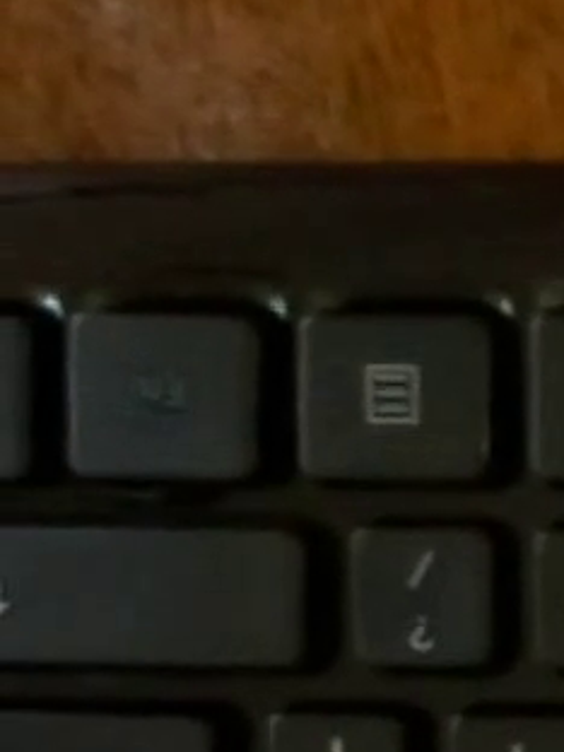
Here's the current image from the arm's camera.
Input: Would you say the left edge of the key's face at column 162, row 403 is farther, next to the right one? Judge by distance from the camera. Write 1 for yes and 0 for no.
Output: 1
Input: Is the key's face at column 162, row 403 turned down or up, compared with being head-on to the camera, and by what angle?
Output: Up by 3 degrees.
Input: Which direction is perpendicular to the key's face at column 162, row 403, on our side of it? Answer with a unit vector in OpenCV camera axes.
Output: (-0.62, -0.05, -0.78)
